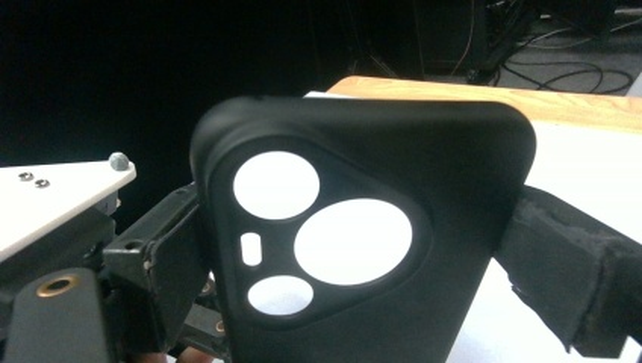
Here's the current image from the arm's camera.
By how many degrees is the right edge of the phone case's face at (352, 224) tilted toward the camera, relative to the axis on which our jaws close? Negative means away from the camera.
-7
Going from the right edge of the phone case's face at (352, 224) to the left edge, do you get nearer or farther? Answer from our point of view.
nearer
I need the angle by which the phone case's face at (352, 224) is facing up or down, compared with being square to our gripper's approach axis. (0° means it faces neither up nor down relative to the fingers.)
7 deg down
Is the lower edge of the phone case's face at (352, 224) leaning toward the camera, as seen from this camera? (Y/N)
N
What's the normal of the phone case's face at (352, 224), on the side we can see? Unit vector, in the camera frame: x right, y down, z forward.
[0.13, 0.42, -0.90]
